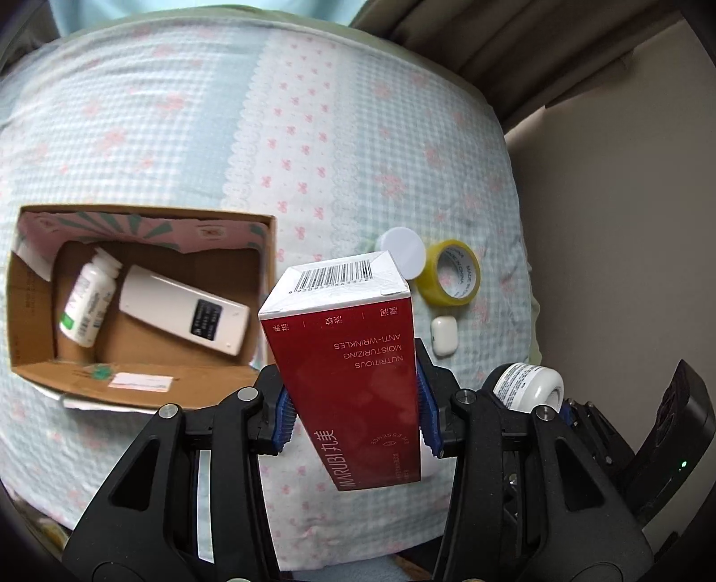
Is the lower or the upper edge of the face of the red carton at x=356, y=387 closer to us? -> The upper edge.
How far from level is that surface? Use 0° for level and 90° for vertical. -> 37 degrees.
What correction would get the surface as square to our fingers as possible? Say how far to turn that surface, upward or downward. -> Turn it upward by 5 degrees.
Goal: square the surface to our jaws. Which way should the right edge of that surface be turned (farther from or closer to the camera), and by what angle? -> Turn it farther from the camera by 1 degree.
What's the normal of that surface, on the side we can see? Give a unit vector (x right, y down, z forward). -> x=0.00, y=0.39, z=-0.92
